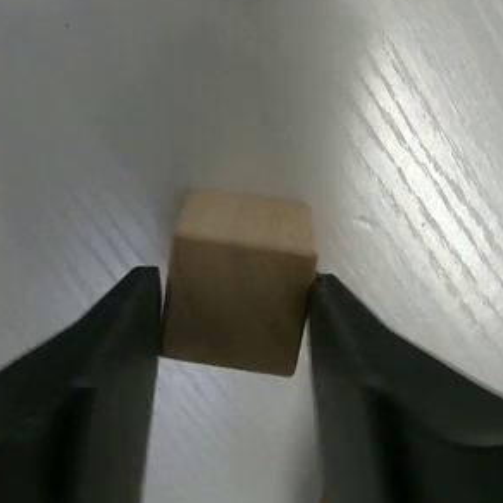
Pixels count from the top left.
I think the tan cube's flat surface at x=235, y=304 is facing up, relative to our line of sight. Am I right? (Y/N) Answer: N
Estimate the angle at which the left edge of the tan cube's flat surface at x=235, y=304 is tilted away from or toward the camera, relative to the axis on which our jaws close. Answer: away by 3 degrees
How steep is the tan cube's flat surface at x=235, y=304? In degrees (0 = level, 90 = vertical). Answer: 1 degree
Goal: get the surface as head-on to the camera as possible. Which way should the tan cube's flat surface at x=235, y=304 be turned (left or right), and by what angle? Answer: turn it right by 3 degrees
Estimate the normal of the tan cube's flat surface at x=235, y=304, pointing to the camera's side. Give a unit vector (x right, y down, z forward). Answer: (-0.03, 0.38, -0.92)
